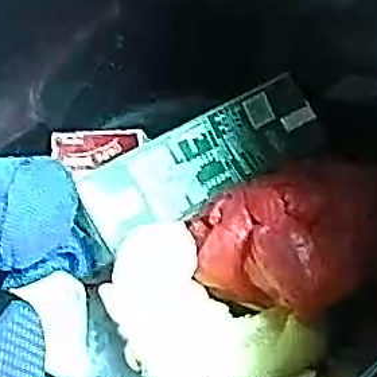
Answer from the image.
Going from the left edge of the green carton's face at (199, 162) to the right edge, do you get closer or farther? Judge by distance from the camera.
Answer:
Farther.
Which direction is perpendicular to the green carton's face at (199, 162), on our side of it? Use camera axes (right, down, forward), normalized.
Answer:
(0.38, -0.22, -0.90)
